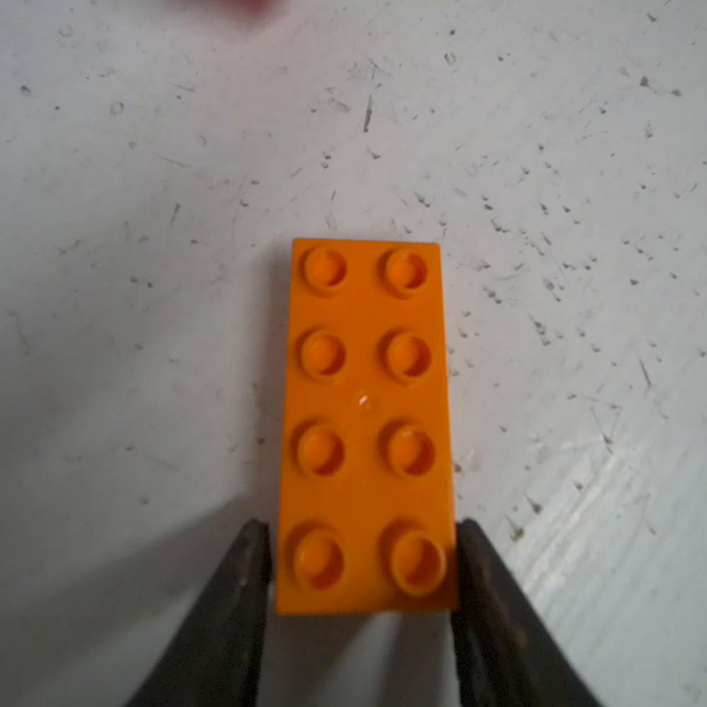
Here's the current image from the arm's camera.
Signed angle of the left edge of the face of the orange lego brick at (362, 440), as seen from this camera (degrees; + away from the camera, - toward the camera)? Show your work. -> Normal (right, down, forward): [0.05, -0.18, -0.98]
Result: -4
